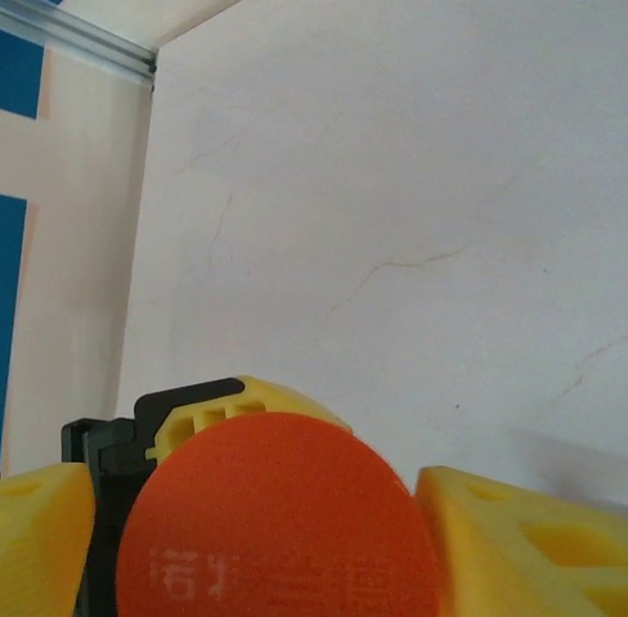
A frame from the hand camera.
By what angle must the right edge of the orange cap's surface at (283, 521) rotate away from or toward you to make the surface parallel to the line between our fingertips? Turn it 5° away from me.
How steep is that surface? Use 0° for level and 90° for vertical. 45°.
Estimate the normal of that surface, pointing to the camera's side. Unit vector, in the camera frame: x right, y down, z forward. (0.03, -0.36, -0.93)
